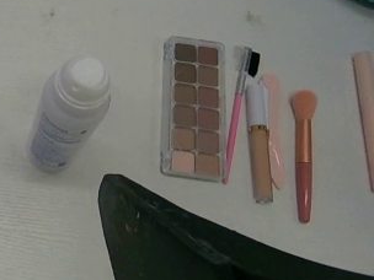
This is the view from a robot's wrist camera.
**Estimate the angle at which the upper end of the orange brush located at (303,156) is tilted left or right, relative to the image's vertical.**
0 deg

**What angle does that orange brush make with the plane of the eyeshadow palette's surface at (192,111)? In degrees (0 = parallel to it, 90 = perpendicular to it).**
0 deg

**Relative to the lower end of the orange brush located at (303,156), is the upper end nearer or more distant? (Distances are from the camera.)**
more distant

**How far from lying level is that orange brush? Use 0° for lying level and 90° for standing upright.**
0 deg

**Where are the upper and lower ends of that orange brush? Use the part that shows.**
(303,90) and (303,222)

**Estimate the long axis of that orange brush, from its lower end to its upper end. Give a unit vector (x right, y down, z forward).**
x=0.07, y=-0.94, z=0.35

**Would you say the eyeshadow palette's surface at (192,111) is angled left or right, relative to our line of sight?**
right

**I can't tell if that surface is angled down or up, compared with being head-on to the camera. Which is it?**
up

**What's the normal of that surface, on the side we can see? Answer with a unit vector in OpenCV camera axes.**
x=0.36, y=-0.29, z=-0.89

